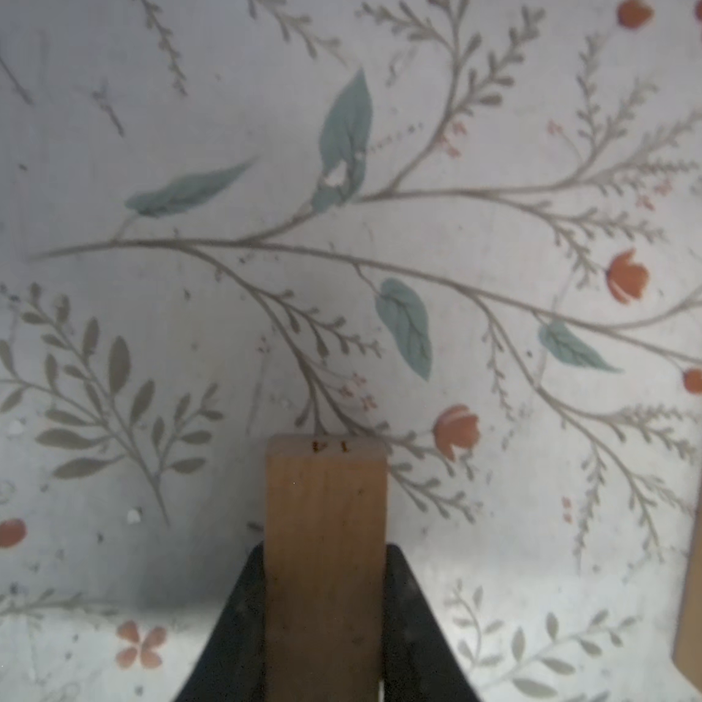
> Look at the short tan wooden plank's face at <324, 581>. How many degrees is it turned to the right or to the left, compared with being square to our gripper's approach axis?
right by 2 degrees
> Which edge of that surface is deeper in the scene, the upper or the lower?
lower
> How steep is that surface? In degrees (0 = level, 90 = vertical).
2 degrees
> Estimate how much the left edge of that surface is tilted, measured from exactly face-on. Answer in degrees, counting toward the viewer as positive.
3
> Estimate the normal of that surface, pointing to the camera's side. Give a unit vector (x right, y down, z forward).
[0.11, 0.11, -0.99]
